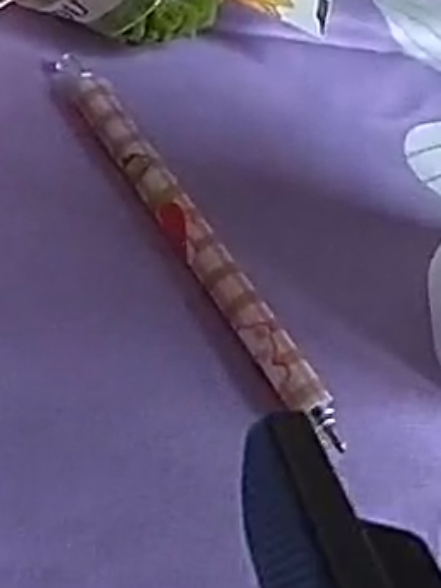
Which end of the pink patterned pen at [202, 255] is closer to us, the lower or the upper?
Lower.
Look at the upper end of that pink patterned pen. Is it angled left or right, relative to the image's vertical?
Left.
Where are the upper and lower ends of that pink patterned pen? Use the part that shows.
[62, 61] and [340, 449]
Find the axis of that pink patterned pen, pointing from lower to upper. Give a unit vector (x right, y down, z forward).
(-0.54, -0.76, 0.37)
